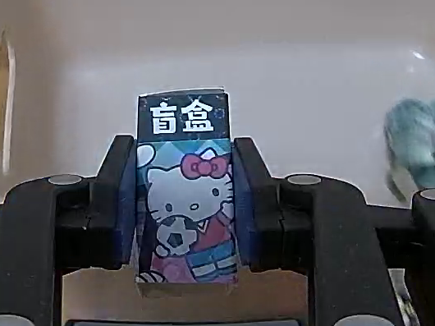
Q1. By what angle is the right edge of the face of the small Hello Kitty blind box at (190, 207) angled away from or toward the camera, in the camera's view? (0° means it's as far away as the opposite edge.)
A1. 0 degrees.

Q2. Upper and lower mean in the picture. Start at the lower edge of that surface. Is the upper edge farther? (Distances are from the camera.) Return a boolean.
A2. True

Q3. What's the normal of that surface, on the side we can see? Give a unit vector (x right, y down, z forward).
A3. [0.03, -0.35, -0.94]

